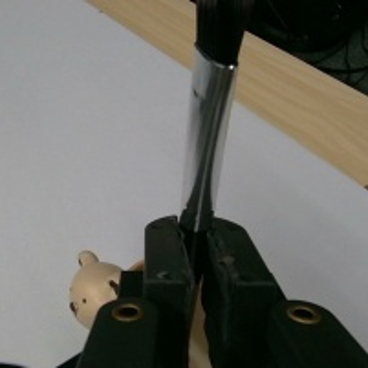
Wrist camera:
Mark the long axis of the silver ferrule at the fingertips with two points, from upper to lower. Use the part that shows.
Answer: (217, 51) and (197, 232)
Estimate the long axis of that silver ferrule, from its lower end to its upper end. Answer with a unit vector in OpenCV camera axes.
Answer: (0.06, -0.83, -0.55)
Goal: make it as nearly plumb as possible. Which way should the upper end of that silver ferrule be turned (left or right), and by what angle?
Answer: Turn it left by 9°.
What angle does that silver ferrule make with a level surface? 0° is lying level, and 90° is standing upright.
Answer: 67°.
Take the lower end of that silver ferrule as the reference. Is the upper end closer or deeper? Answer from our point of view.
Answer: Closer.
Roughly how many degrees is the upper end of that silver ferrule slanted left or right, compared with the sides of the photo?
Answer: Right by 7°.
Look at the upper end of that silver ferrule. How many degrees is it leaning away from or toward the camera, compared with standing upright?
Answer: Away by 21°.
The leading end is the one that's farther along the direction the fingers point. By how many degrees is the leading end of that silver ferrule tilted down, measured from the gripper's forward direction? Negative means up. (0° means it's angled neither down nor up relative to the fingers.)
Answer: 69
